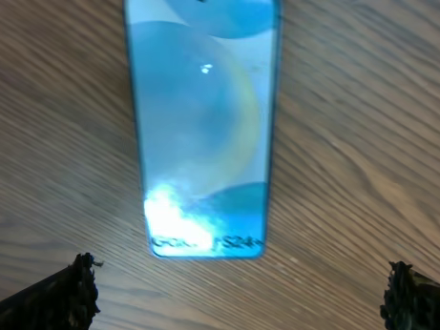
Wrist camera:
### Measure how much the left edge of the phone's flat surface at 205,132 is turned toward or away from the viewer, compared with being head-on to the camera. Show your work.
Normal (right, down, forward): x=-0.05, y=0.36, z=-0.93
Result: 5° away

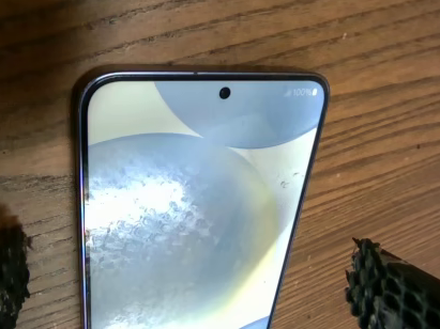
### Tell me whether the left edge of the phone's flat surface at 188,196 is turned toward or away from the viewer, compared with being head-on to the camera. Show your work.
Normal (right, down, forward): x=0.43, y=0.45, z=-0.78
Result: Toward

